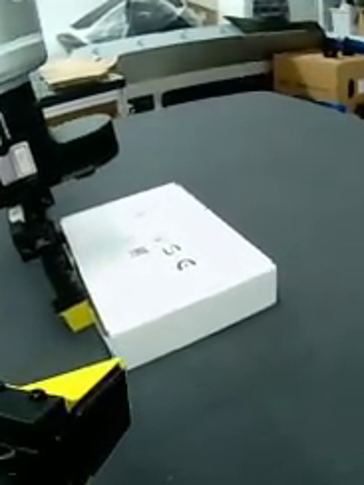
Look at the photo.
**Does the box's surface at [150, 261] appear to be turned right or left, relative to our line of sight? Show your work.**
Normal (right, down, forward): x=-0.13, y=-0.84, z=-0.53
Result: Left.

